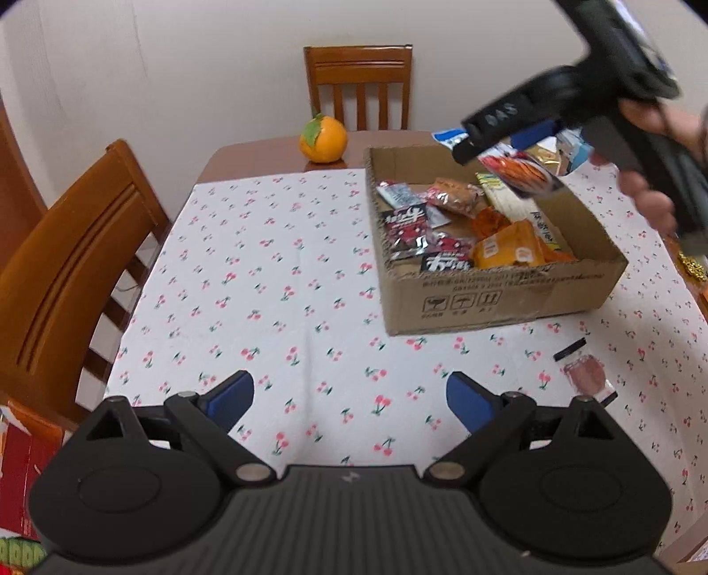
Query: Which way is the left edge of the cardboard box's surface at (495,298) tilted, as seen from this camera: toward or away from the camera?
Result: Toward.
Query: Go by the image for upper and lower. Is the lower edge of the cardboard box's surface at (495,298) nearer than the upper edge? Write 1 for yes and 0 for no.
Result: 0
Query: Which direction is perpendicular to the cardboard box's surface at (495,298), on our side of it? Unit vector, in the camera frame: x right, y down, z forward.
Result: x=0.08, y=0.74, z=-0.67
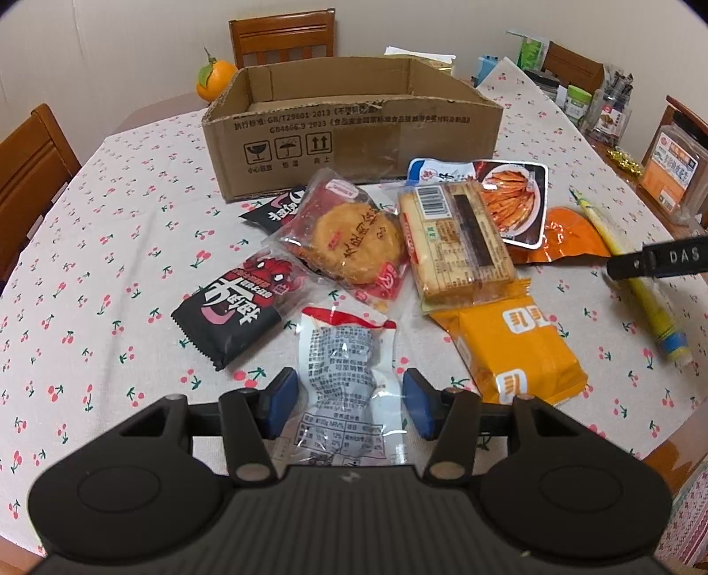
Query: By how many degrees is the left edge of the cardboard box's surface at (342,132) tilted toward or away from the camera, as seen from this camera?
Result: Toward by 11°.
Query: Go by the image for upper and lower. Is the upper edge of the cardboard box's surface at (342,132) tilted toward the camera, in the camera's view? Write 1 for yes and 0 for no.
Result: 1
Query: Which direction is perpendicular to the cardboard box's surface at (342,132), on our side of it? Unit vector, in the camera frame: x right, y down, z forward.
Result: x=0.20, y=0.76, z=-0.62
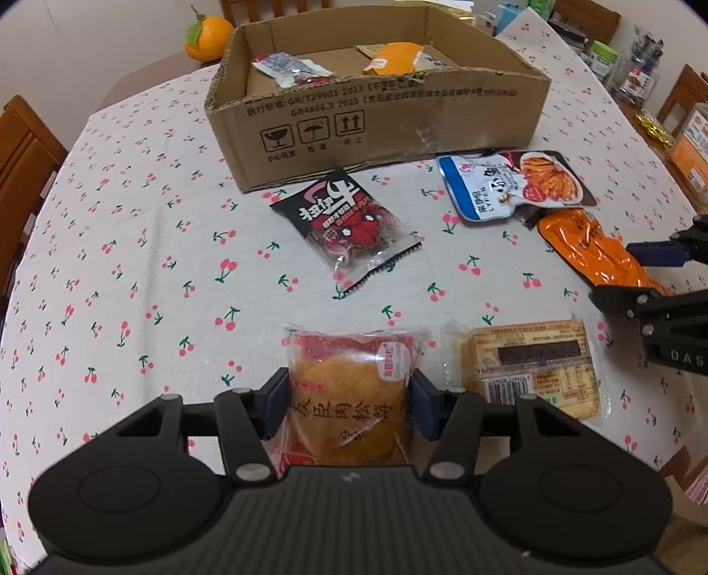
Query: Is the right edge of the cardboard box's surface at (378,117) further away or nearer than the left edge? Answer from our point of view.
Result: Further away.
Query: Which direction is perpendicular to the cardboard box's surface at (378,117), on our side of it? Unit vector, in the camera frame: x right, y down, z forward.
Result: x=0.23, y=0.86, z=-0.46
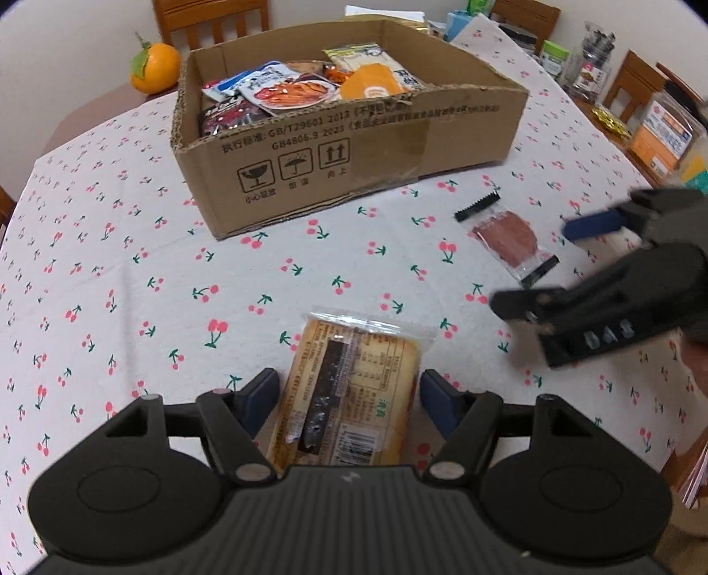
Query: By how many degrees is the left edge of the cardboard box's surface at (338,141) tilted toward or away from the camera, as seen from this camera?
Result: Toward by 26°.
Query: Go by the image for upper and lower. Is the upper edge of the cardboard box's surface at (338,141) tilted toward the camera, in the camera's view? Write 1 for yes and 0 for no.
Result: 1
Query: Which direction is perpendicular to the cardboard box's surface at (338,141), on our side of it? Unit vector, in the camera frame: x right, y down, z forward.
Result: x=0.40, y=0.79, z=-0.46
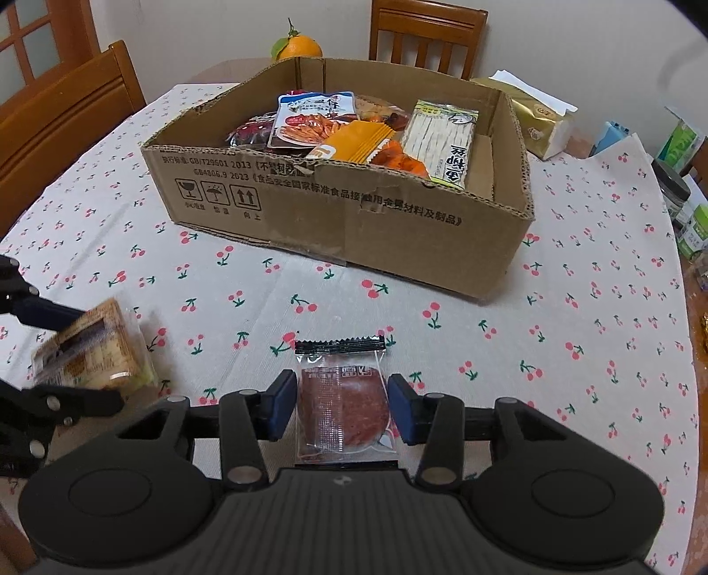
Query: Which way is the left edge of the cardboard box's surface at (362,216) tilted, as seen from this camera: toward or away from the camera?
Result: Away.
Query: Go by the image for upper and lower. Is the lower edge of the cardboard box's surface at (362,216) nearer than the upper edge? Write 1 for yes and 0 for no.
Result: 0
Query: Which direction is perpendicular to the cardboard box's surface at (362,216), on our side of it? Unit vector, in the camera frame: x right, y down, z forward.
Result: x=-0.30, y=0.77, z=-0.57
